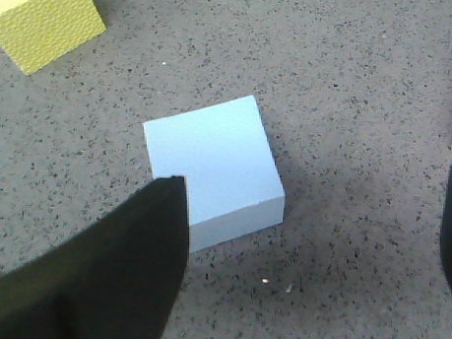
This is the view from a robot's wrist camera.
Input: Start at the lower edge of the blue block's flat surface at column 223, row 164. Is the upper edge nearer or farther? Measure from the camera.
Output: Farther.
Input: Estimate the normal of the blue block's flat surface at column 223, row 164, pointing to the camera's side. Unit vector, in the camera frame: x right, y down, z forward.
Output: x=-0.08, y=-0.32, z=-0.95
